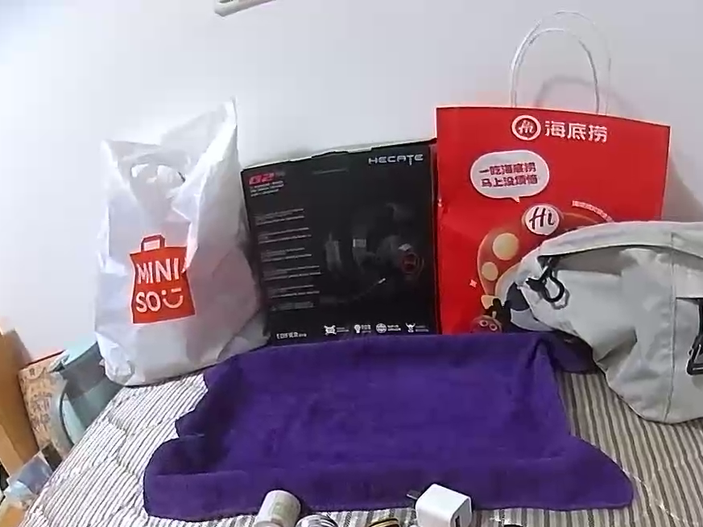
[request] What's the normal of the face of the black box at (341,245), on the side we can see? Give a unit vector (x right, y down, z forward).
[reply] x=-0.27, y=0.29, z=-0.92
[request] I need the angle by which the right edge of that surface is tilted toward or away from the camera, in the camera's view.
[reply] 17° toward
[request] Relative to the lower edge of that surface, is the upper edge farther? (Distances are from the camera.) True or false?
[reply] false
